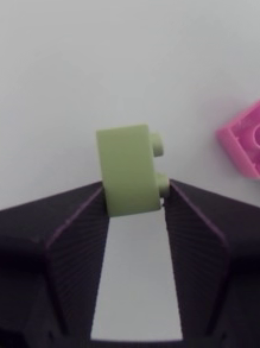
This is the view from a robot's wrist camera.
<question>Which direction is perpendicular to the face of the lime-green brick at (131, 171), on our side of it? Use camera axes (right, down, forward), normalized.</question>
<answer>[-0.03, 0.14, -0.99]</answer>
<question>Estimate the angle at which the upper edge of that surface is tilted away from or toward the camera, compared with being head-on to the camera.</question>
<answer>Toward the camera by 8 degrees.</answer>
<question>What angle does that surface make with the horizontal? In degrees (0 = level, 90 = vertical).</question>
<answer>6 degrees.</answer>
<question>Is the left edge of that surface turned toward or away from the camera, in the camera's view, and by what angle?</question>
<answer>Away from the camera by 1 degree.</answer>
